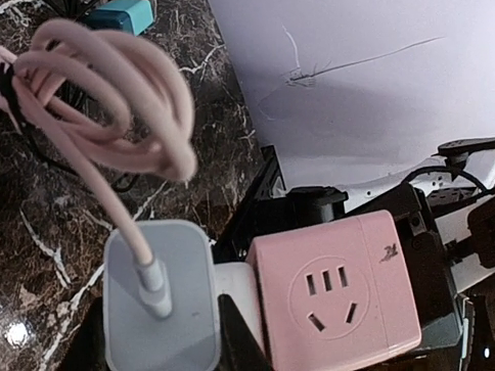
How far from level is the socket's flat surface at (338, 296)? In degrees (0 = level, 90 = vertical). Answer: 63 degrees
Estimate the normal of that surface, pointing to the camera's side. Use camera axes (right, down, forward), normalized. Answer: (0.06, -0.41, -0.91)
